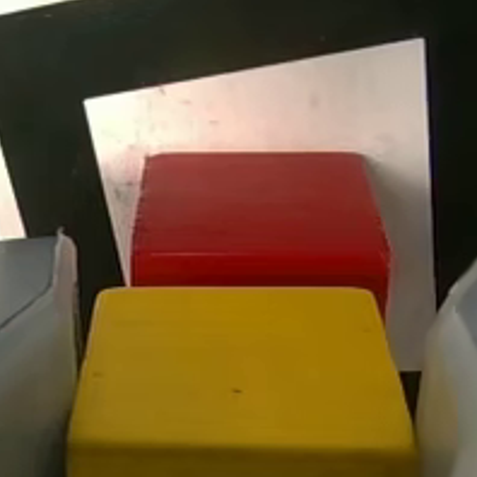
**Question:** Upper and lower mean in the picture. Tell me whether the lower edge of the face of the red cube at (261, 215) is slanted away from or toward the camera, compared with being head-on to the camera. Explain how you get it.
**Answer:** Normal (right, down, forward): [0.01, -0.90, -0.43]
Result: Toward.

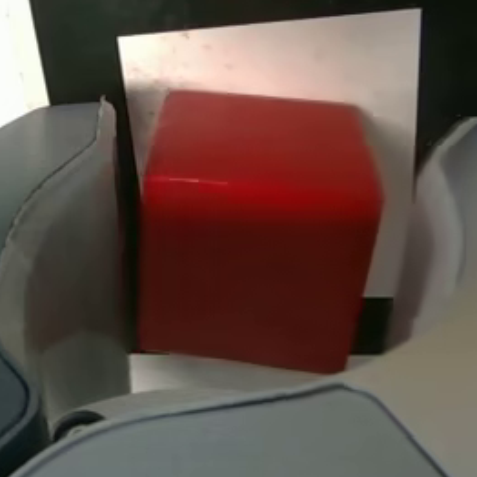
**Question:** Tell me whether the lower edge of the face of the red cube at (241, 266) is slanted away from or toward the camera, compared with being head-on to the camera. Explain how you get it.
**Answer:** Normal (right, down, forward): [-0.05, 0.54, -0.84]
Result: Away.

